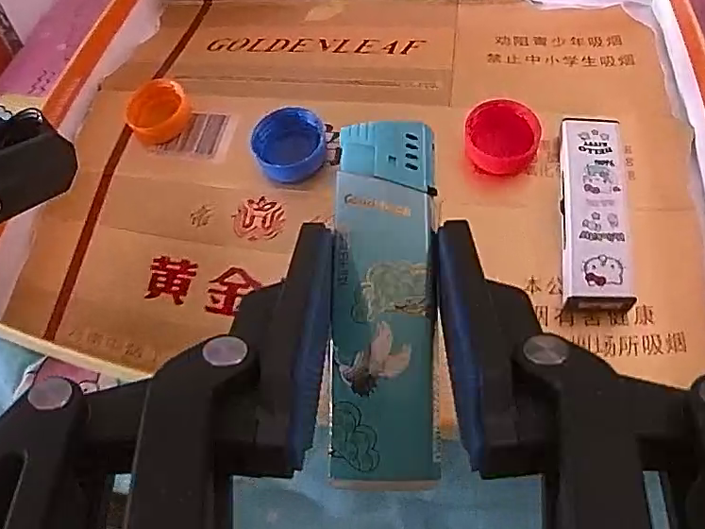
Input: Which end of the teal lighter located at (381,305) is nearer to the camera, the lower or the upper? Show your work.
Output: Ends: lower (379,488); upper (384,120)
Axis, upper to lower (right, down, forward): (-0.04, 0.96, -0.29)
Result: lower
